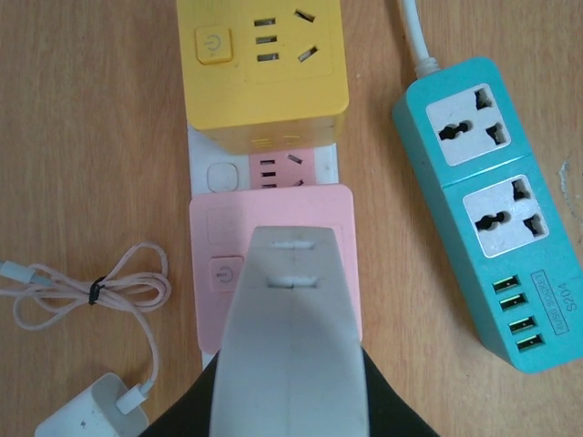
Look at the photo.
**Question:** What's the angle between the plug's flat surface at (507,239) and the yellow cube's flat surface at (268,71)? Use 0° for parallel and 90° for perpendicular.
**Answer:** 1°

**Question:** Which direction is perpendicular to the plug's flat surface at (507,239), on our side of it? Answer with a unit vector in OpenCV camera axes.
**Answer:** [-0.07, 0.00, -1.00]

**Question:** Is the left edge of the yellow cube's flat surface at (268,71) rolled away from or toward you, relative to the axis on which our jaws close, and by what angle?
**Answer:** Away from me by 3°

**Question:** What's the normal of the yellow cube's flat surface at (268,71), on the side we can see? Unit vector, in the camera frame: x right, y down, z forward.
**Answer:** [-0.06, 0.02, -1.00]

